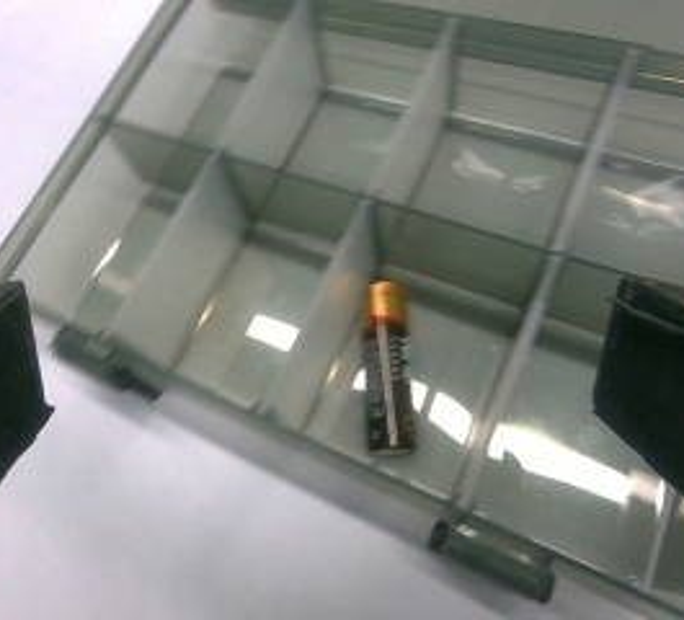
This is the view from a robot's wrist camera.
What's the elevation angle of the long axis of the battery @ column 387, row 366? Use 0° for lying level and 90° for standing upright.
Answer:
6 deg.
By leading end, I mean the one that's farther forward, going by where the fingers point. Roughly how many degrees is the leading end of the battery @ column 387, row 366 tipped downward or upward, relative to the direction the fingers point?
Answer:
57 deg upward.
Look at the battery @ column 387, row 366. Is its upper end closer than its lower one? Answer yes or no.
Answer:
No.
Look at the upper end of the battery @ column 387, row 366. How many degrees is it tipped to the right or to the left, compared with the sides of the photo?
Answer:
1 deg to the left.
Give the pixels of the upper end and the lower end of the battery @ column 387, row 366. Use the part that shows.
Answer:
column 385, row 282 and column 389, row 453
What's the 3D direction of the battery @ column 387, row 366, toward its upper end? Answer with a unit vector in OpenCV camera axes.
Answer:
x=0.00, y=-0.97, z=0.26
